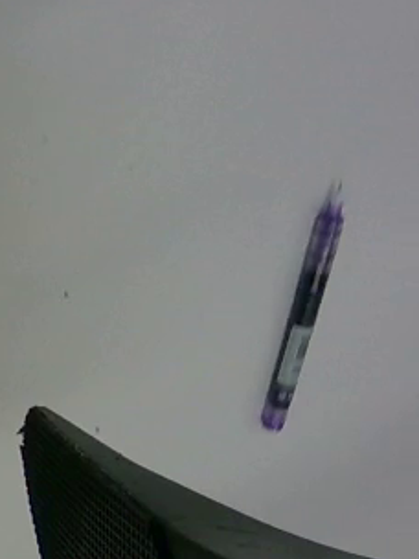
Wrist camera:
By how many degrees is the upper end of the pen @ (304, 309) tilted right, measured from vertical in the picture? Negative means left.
16

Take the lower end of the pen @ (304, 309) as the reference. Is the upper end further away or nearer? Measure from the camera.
Nearer

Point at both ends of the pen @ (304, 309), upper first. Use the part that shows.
(339, 182) and (270, 430)

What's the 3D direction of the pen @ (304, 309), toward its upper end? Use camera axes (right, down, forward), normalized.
x=0.16, y=-0.92, z=-0.35

